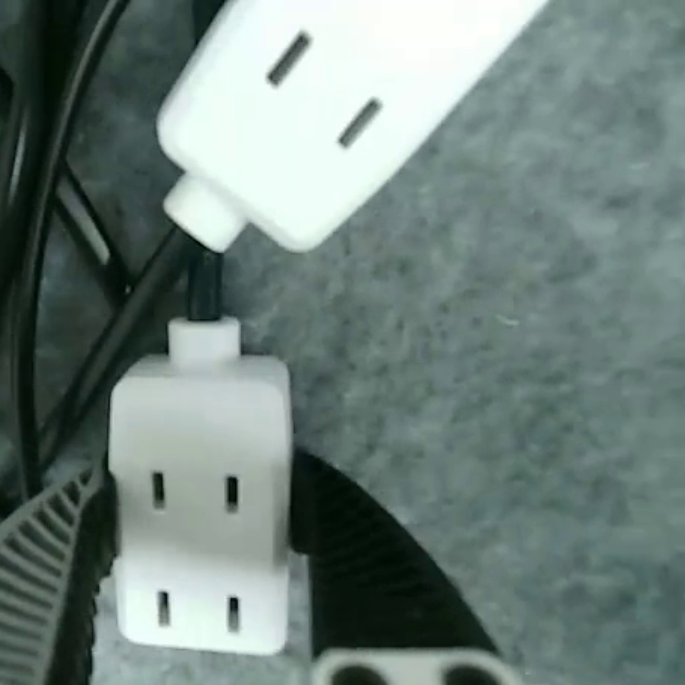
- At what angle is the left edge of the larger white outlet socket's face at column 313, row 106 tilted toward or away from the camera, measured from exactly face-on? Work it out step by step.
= Normal (right, down, forward): [0.00, 0.35, -0.94]
Result: away from the camera by 2°
